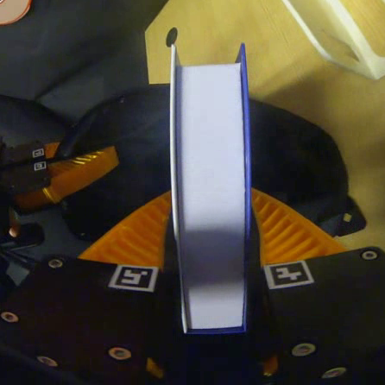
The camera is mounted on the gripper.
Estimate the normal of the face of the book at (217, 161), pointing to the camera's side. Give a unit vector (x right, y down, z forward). x=0.02, y=0.14, z=-0.99
